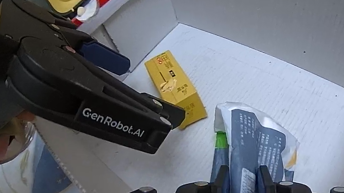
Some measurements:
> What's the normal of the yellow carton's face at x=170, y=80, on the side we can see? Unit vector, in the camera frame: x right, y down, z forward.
x=-0.29, y=-0.57, z=-0.77
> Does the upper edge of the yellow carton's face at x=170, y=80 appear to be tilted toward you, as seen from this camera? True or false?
False
